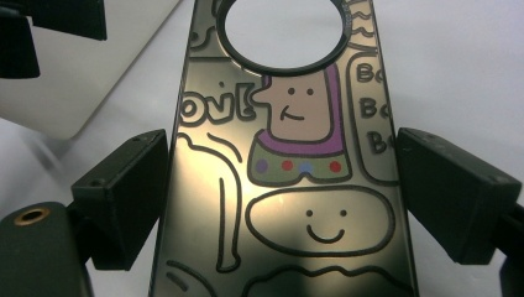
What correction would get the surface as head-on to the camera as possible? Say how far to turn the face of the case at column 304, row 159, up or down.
Turn it down by 17°.
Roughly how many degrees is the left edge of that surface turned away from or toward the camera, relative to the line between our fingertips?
Away by 5°.
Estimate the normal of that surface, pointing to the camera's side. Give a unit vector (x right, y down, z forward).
(-0.08, -0.32, -0.94)
